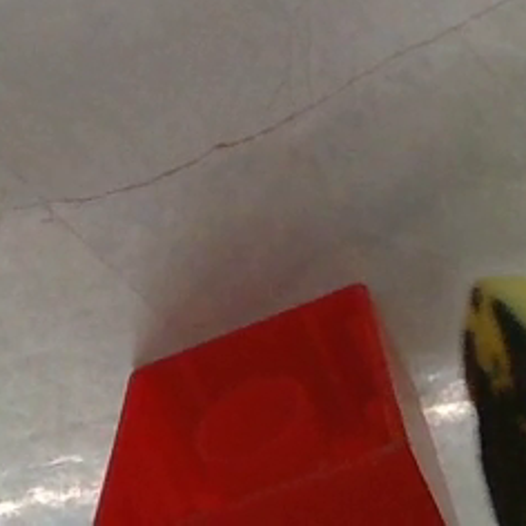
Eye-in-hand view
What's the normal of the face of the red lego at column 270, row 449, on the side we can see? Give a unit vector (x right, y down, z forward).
[-0.39, -0.84, -0.38]
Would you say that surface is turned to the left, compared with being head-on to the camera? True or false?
True.
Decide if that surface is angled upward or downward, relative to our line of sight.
Up.
